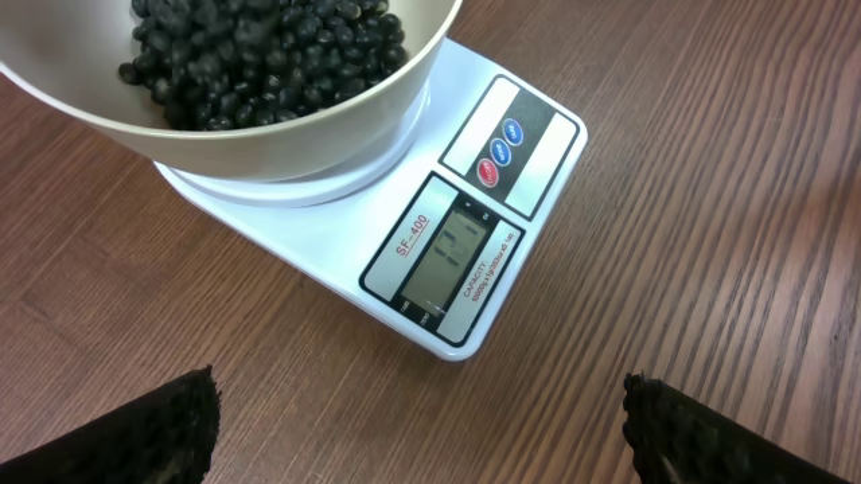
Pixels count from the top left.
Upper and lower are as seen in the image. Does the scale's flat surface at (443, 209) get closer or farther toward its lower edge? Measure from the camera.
Closer.

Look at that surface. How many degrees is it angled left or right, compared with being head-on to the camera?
Right by 12°.

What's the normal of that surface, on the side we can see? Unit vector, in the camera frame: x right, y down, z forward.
x=0.16, y=-0.27, z=-0.95

